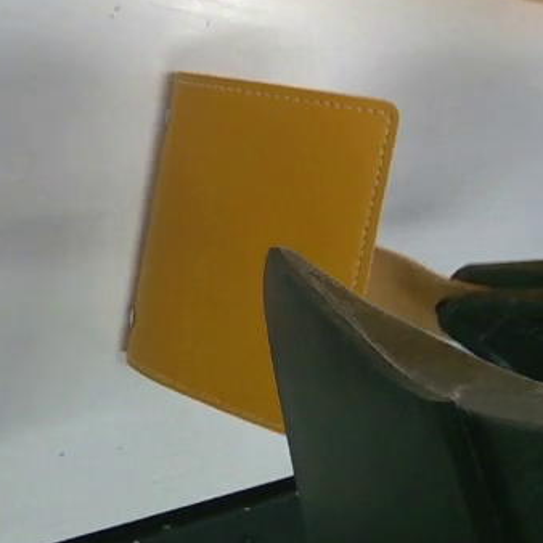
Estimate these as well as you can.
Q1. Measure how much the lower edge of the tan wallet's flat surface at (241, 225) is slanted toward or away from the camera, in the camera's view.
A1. 3° away

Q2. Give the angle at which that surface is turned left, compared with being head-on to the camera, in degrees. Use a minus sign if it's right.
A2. 28

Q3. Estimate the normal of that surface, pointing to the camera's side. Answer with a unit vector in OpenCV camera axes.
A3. [-0.43, 0.10, -0.90]

